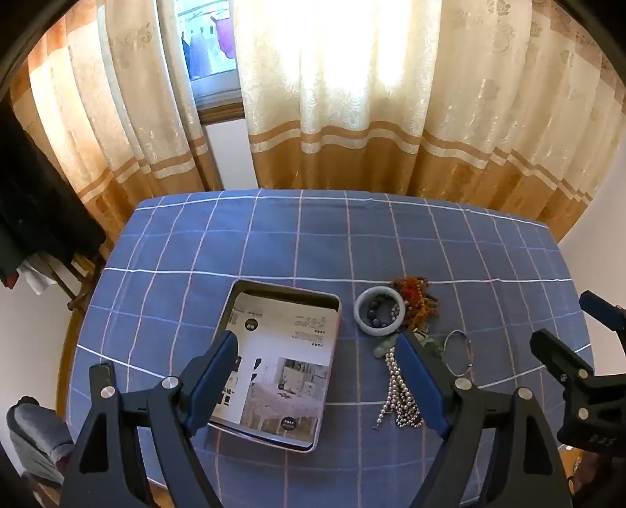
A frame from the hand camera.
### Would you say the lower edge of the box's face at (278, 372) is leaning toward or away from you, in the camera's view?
Toward

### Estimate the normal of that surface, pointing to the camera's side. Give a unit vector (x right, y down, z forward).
x=-0.01, y=-0.59, z=-0.81

